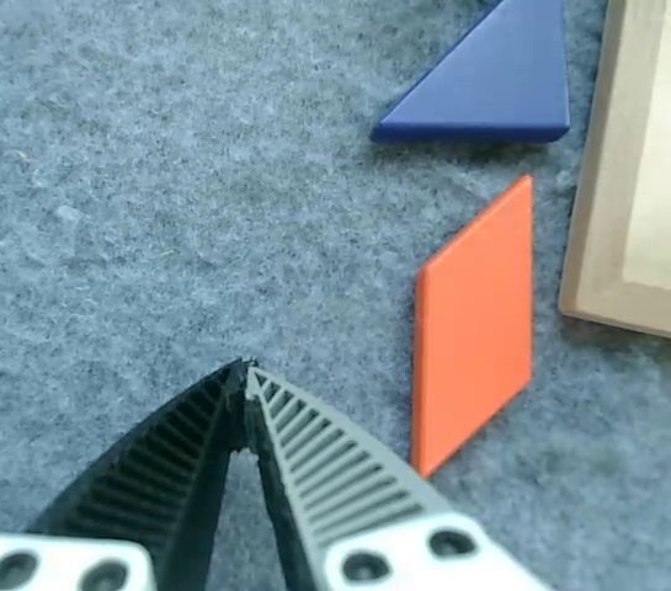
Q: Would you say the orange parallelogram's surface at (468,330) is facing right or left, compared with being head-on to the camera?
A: Right
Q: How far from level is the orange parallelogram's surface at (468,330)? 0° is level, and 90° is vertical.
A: 2 degrees
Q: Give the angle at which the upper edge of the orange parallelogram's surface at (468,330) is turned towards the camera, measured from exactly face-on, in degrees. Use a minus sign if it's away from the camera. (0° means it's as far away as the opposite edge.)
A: -1
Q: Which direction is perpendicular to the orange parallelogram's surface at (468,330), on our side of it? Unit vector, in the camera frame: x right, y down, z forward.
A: x=0.14, y=-0.07, z=-0.99
